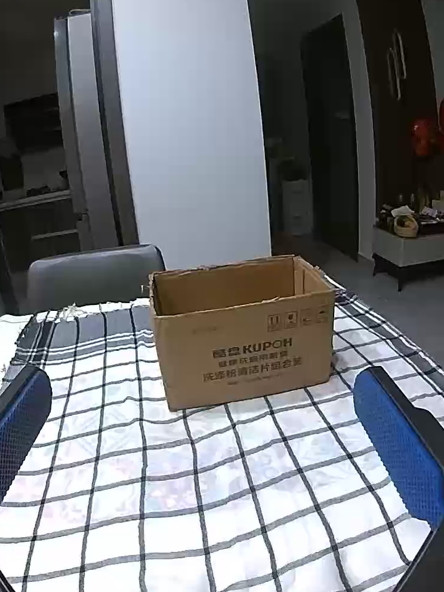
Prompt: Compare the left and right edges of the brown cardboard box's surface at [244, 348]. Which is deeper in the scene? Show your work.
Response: Normal (right, down, forward): (0.17, 0.43, -0.89)
Result: right

